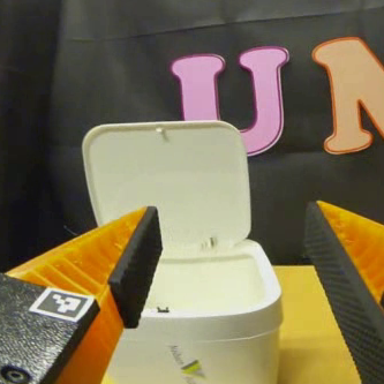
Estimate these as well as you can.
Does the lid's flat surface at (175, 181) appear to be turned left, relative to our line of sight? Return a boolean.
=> true
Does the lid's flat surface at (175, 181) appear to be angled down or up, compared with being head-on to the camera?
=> down
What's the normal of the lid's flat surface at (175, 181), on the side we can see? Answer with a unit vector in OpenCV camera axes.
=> (-0.09, 0.40, -0.91)
